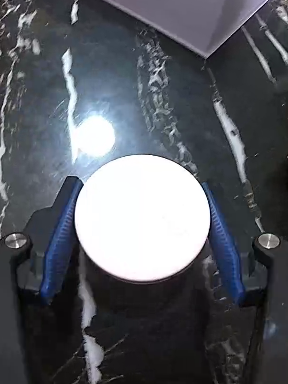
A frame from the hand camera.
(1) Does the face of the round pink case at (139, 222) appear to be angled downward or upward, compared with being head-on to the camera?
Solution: up
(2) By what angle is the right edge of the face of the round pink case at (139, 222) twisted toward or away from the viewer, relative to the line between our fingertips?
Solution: 0°
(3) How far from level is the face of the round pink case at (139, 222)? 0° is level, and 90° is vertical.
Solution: 6°
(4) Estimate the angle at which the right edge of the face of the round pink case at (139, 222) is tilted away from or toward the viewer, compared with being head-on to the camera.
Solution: away by 1°
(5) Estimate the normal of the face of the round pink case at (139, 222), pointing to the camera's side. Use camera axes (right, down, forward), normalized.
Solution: [0.04, -0.35, -0.94]
